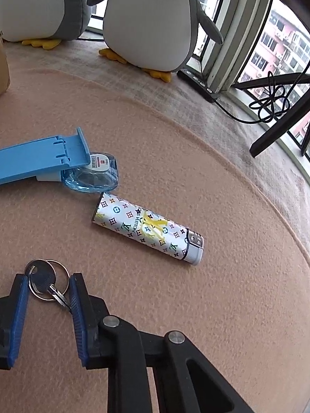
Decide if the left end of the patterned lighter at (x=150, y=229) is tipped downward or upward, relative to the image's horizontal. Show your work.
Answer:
Ends: left (x=96, y=206); right (x=203, y=254)
Result: upward
